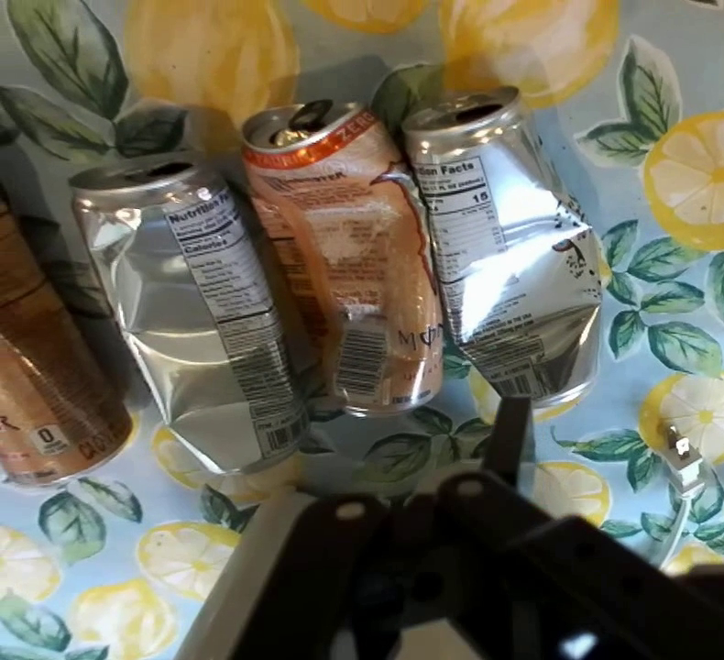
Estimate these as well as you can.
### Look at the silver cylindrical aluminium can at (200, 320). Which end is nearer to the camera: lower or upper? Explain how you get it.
Ends: upper (133, 158); lower (261, 468)
Axis, lower to upper (right, down, forward): (-0.20, -0.84, -0.51)
Result: upper

